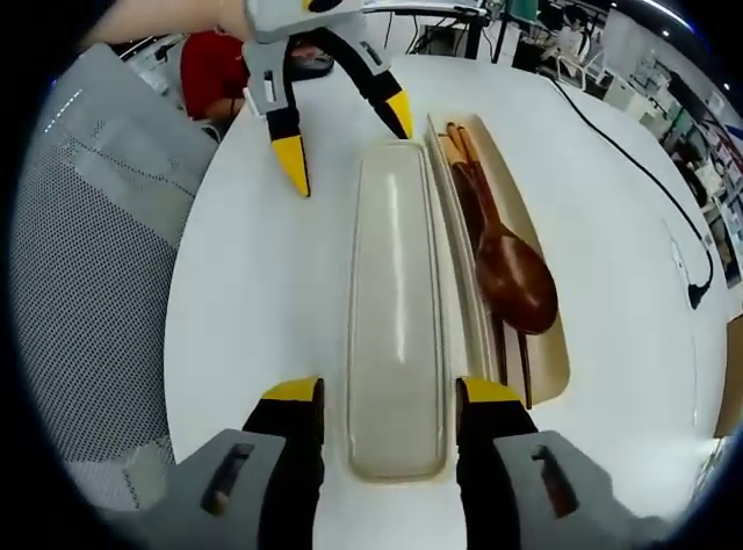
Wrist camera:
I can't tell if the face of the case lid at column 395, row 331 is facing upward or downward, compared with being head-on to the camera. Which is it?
upward
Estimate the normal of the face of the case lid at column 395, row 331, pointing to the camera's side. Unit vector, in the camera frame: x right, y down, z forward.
x=-0.08, y=-0.39, z=-0.92
